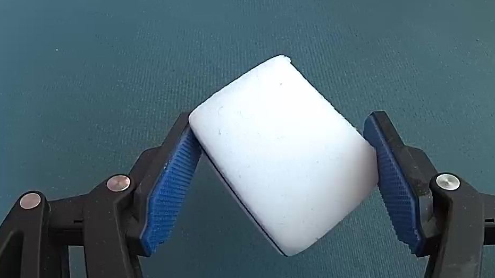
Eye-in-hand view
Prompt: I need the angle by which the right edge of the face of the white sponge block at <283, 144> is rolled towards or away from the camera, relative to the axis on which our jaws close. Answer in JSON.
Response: {"direction": "away", "degrees": 8}

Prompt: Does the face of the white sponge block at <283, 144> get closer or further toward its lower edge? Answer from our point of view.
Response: Closer.

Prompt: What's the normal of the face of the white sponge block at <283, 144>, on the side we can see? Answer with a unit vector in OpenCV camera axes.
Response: [0.06, -0.32, -0.95]

